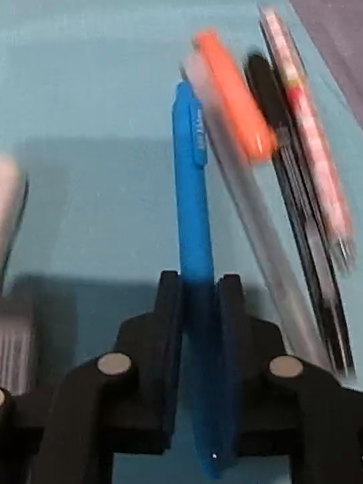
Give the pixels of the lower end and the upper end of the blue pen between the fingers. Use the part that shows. <215, 477> and <183, 81>
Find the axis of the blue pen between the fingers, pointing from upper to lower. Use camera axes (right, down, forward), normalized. x=0.06, y=0.95, z=-0.29
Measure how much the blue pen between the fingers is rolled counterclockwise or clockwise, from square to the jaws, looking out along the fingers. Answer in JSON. {"direction": "CCW", "degrees": 6}
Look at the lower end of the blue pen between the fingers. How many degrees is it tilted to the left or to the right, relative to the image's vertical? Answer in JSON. {"direction": "right", "degrees": 5}
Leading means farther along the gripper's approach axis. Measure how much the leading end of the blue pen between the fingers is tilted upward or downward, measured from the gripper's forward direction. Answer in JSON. {"direction": "up", "degrees": 50}
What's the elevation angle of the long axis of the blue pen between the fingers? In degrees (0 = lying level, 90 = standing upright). 3°
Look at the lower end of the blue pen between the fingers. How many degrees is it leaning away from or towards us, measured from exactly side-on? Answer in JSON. {"direction": "towards", "degrees": 15}
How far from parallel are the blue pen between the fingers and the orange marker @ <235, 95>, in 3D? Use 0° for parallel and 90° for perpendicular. 13°
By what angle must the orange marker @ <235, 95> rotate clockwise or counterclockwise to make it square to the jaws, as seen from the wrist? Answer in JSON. {"turn": "CW", "degrees": 23}
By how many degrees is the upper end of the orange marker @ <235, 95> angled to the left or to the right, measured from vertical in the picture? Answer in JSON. {"direction": "left", "degrees": 24}
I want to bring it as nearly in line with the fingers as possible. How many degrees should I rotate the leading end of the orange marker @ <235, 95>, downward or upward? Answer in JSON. {"turn": "down", "degrees": 50}
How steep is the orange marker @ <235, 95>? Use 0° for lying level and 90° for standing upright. 2°
